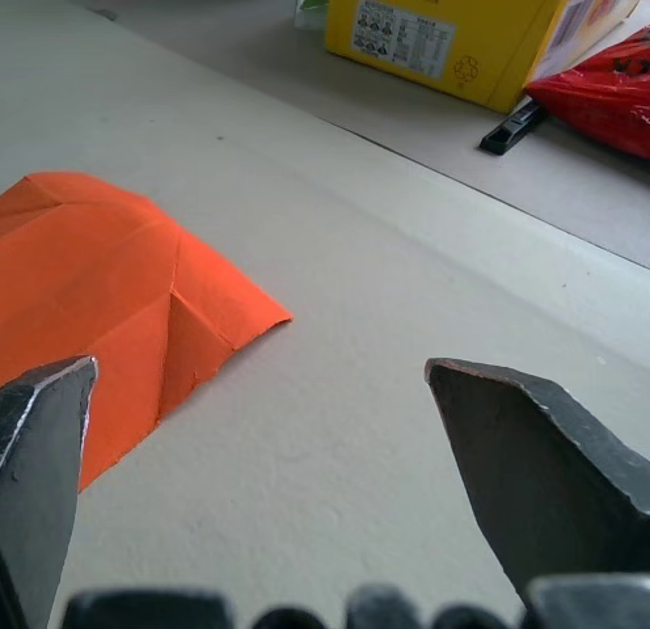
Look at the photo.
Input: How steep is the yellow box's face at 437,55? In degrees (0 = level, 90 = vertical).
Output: 86°
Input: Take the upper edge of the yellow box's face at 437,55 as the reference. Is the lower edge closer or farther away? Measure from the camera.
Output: Farther away
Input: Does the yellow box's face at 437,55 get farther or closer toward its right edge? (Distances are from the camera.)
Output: Closer
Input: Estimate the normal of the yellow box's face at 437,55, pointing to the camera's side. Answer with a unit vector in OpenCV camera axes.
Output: (-0.57, 0.50, -0.65)
